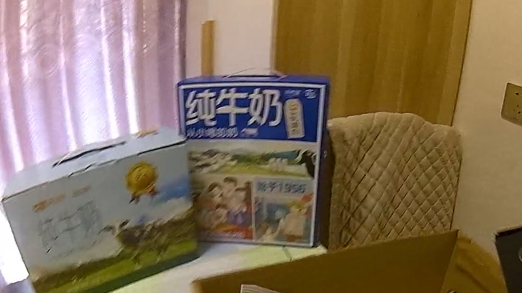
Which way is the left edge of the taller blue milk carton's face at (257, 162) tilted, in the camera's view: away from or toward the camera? Away.
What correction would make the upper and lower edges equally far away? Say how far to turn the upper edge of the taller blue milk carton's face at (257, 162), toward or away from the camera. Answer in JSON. {"turn": "away", "degrees": 19}
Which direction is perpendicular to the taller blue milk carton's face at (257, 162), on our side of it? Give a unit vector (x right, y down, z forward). [-0.17, 0.27, -0.95]
